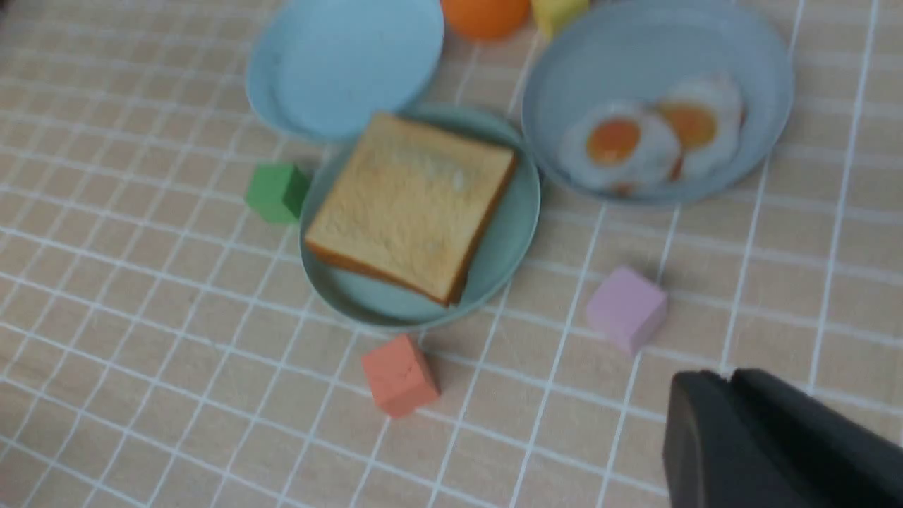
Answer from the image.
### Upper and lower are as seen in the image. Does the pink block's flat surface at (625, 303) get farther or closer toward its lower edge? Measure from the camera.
closer

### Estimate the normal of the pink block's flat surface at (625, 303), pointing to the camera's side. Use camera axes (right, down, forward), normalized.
[-0.30, -0.45, -0.84]

